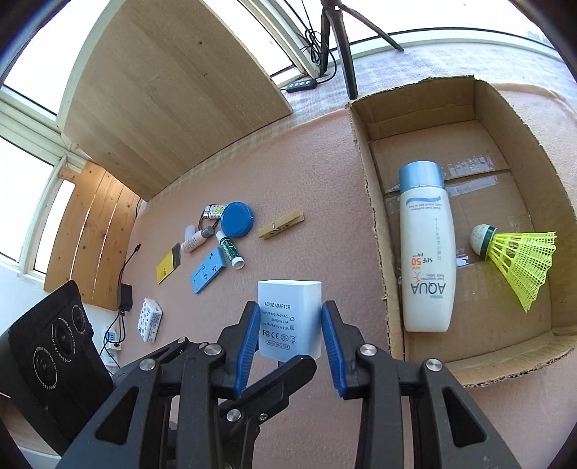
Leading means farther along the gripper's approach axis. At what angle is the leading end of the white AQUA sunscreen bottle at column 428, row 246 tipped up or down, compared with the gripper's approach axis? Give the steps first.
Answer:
Ends: upper column 414, row 160; lower column 428, row 332
Axis, lower to upper (right, down, forward): x=0.08, y=-0.95, z=0.32
Fingers: x=0.00, y=-0.19, z=0.98
Result: Up by 61 deg.
